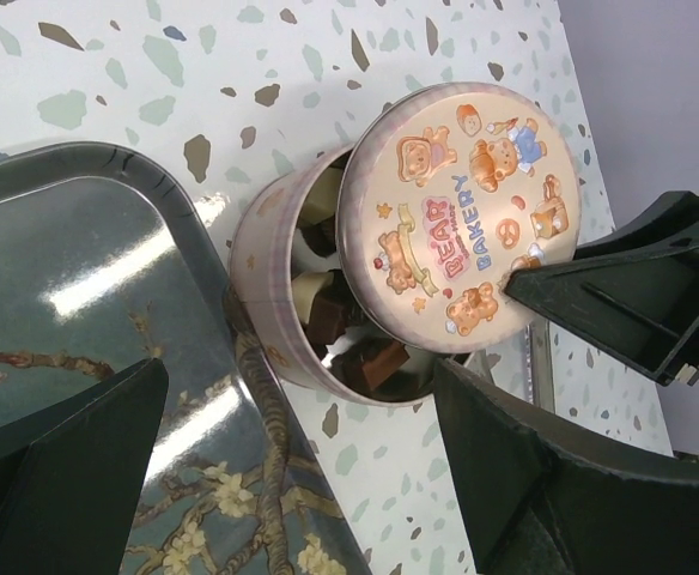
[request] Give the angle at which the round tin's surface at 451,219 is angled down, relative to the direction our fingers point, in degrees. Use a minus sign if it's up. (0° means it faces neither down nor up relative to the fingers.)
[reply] -39
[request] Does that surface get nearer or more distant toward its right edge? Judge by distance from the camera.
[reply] more distant
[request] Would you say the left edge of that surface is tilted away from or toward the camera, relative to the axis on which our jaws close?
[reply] toward
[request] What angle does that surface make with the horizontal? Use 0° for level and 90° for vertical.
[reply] 18 deg
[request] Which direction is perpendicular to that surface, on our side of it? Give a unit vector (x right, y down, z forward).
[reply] [0.37, 0.14, -0.92]
